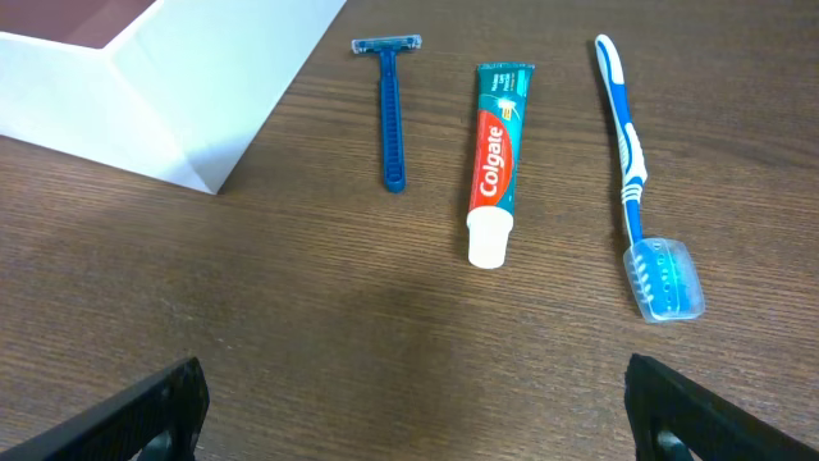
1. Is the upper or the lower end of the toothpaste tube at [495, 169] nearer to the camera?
lower
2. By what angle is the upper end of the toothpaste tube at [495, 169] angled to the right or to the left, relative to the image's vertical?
7° right
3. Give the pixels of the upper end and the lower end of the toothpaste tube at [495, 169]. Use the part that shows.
[508, 62] and [483, 268]
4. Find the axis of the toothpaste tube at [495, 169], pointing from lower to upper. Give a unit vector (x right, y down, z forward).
x=0.20, y=-0.83, z=0.52
